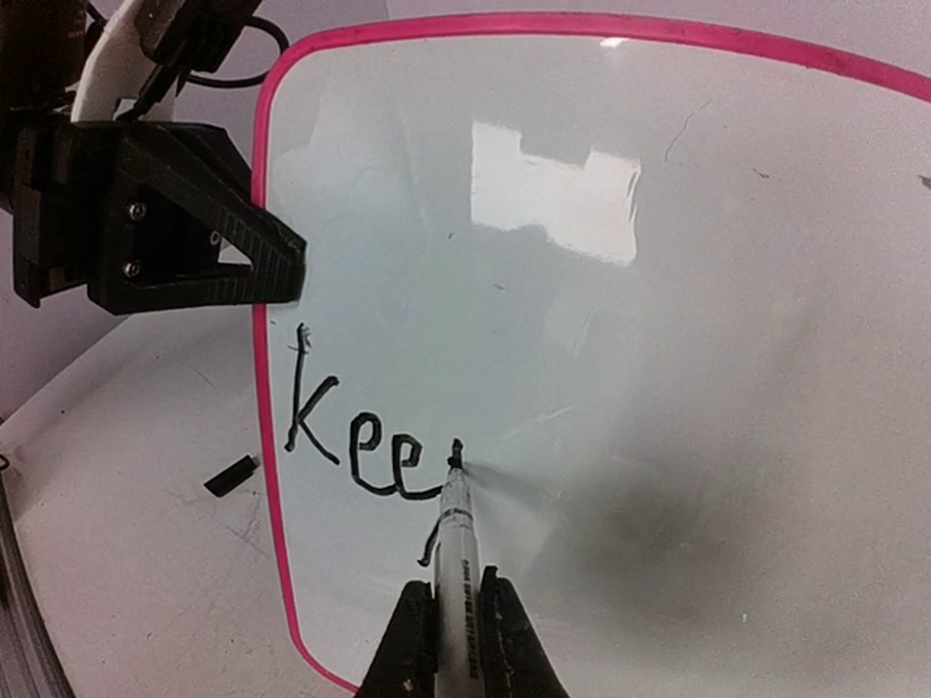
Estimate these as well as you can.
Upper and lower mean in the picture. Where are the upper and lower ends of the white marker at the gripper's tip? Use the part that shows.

(453, 439) and (461, 697)

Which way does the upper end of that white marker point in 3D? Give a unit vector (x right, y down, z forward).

[-0.04, -0.24, 0.97]

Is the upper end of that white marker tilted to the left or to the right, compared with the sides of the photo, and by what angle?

left by 2°

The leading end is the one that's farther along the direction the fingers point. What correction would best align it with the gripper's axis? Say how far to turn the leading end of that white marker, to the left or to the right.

turn it right by 1°

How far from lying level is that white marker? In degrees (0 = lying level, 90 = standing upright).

30°

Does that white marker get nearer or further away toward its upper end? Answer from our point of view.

further away

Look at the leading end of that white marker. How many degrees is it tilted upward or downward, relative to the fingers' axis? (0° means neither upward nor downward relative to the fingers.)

down by 12°

